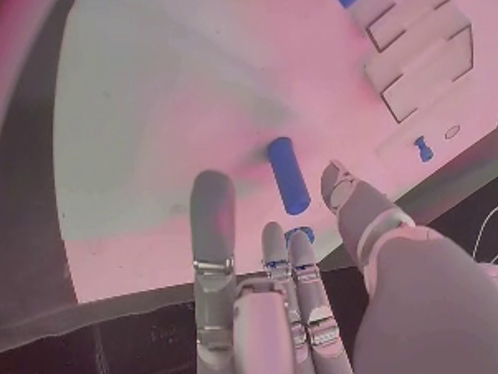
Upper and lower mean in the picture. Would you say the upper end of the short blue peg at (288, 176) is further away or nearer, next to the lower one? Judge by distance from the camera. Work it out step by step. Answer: Ends: upper (276, 138); lower (300, 213)
Axis, lower to upper (right, down, forward): [-0.25, -0.77, 0.59]
Result: Further away.
